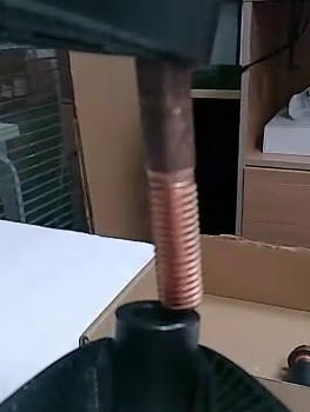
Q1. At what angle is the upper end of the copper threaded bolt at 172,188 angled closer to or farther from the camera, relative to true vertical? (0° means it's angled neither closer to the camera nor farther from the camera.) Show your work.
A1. Ends: upper 163,58; lower 181,308
Axis, lower to upper (right, down, forward): x=-0.08, y=-0.96, z=-0.26
Up: x=-0.03, y=-0.95, z=-0.31
Result: farther from the camera by 3°

